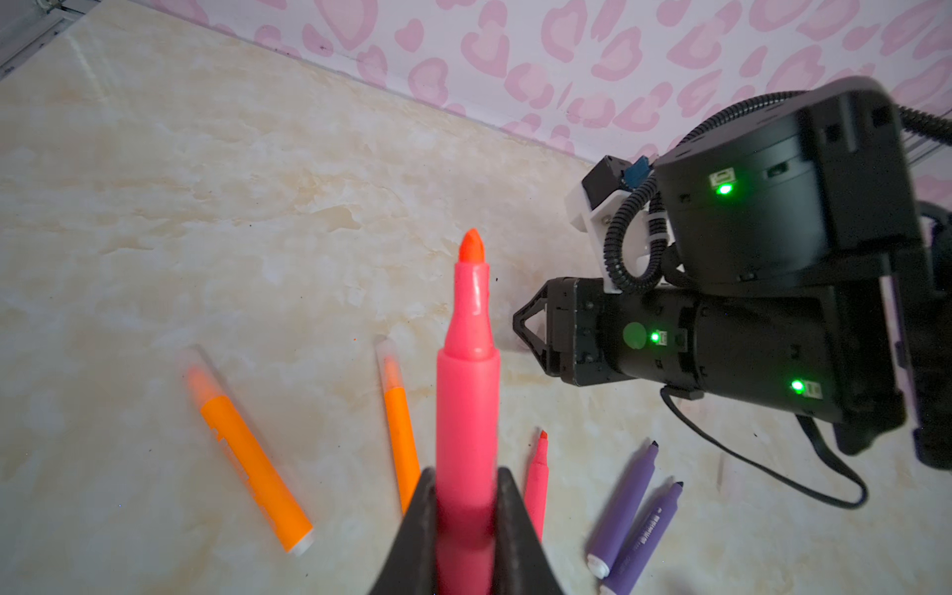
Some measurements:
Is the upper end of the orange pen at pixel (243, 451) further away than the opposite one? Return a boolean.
true

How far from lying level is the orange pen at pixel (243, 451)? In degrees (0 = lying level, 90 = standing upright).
3°

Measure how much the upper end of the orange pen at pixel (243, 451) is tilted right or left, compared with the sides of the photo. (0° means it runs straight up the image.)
left by 33°

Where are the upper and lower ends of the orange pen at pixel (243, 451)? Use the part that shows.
(180, 352) and (306, 549)

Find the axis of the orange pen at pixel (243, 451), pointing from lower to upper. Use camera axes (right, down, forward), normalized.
x=-0.69, y=-0.70, z=0.19

